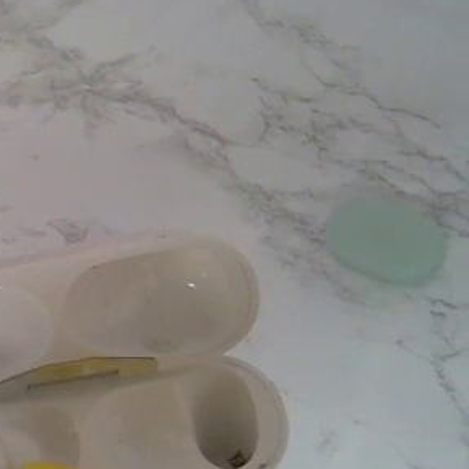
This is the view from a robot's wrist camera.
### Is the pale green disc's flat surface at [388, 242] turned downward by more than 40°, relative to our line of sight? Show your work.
Normal (right, down, forward): x=-0.21, y=-0.38, z=-0.90
Result: No

